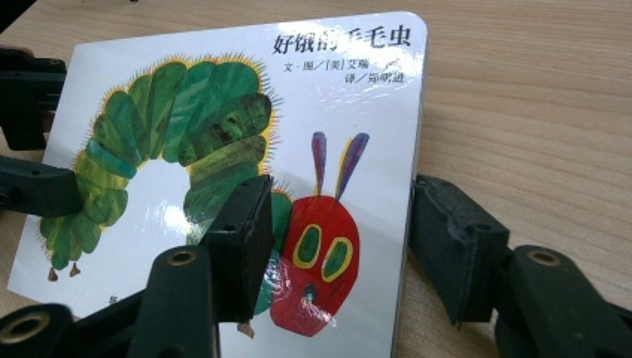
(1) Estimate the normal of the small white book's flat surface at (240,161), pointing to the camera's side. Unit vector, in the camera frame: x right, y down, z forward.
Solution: x=-0.36, y=-0.19, z=-0.91
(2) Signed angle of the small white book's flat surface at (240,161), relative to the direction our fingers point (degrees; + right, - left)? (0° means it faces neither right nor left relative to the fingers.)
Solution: -24
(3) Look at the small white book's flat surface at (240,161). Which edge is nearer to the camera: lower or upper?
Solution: lower
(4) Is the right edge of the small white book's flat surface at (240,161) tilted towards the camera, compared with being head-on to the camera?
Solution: yes
